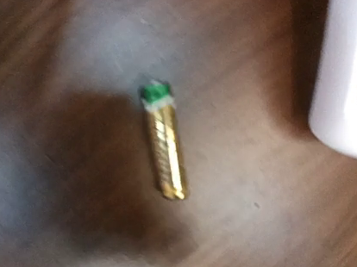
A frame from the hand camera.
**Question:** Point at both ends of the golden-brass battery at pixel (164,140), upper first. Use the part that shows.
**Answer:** (155,80) and (174,200)

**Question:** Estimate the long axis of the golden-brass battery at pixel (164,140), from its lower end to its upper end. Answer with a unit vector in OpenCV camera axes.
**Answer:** (-0.14, -0.97, -0.21)

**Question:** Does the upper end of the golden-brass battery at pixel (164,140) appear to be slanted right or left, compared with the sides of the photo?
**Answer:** Left

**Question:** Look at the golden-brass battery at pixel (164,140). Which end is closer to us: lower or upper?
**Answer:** Upper

